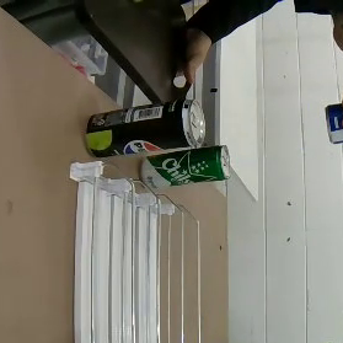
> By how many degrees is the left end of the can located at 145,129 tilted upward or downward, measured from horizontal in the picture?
8 degrees downward
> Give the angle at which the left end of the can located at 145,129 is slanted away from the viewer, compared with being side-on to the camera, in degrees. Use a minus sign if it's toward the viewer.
23
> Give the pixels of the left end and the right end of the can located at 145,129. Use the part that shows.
86,139 and 205,123
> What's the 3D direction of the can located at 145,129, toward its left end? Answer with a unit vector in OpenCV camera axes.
x=-0.94, y=0.08, z=0.33
